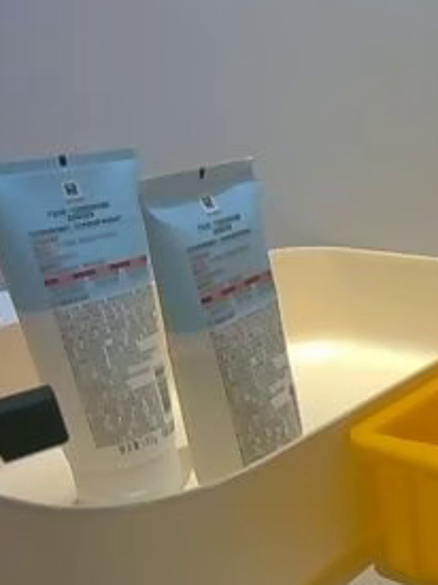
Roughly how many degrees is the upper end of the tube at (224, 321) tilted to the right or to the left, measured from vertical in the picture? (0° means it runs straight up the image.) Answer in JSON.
{"direction": "left", "degrees": 9}
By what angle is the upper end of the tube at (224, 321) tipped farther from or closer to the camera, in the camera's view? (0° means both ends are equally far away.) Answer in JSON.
{"direction": "closer", "degrees": 7}
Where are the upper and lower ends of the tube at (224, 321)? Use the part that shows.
(198, 161) and (249, 475)
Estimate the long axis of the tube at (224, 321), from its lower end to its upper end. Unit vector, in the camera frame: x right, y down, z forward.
[-0.12, -0.99, -0.09]
